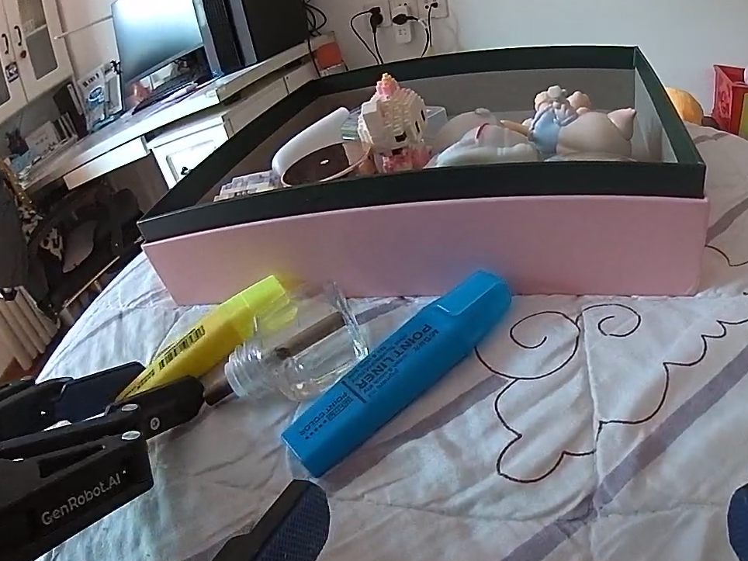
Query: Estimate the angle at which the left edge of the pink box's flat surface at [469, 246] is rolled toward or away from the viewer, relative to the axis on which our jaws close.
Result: away from the viewer by 6°
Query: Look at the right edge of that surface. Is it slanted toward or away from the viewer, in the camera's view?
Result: toward the viewer
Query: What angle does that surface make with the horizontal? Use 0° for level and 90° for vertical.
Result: 89°
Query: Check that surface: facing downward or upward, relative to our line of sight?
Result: downward
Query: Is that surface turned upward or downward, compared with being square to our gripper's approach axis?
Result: downward
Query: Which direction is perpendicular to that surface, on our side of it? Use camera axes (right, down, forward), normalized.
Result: [-0.32, 0.62, -0.72]
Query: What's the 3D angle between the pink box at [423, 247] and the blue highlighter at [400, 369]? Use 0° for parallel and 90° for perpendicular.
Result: 55°
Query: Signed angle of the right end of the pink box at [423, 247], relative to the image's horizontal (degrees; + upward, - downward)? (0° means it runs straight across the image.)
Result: 2
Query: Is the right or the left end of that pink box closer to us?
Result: the right end
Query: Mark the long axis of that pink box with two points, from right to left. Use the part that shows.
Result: [707, 250] and [144, 270]
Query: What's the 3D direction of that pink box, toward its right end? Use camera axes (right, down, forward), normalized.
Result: [0.91, -0.02, -0.42]
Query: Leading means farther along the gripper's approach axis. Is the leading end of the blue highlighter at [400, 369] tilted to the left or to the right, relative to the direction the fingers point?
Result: to the right
